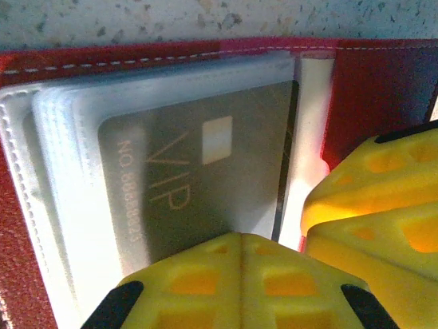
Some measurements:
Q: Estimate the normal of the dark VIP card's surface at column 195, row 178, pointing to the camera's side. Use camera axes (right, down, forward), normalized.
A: (0.61, 0.38, -0.69)
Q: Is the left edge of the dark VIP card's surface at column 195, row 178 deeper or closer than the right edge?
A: closer
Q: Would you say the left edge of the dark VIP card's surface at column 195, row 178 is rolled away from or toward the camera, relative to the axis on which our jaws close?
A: toward the camera
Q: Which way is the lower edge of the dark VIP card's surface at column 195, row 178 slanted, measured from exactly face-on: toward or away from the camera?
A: away from the camera
